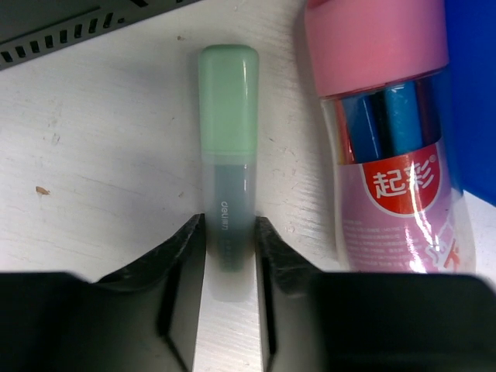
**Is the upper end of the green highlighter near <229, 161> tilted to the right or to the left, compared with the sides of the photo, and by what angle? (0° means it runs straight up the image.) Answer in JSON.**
{"direction": "left", "degrees": 1}

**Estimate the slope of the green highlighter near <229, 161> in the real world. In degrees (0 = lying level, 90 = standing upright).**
1 degree

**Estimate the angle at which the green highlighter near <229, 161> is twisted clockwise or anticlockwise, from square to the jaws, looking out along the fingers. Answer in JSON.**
{"direction": "none", "degrees": 0}

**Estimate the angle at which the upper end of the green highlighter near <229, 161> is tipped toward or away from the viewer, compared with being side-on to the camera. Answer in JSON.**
{"direction": "toward", "degrees": 16}

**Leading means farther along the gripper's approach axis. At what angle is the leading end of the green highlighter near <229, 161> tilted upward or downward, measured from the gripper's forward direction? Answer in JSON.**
{"direction": "up", "degrees": 58}

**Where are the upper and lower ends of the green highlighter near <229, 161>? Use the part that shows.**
<226, 45> and <231, 271>

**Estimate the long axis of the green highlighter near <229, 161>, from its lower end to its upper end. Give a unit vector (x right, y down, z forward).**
[0.00, -0.95, -0.32]

